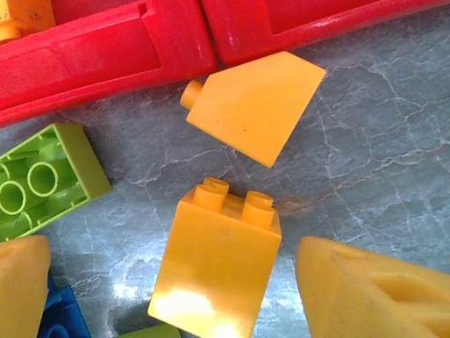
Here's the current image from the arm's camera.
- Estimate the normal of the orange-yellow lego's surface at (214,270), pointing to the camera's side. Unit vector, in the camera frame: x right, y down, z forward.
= [-0.08, 0.12, -0.99]
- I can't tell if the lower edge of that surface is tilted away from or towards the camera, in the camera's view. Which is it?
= Away from the camera.
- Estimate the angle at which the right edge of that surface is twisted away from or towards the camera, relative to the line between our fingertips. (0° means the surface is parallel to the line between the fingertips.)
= Towards the camera by 13 degrees.
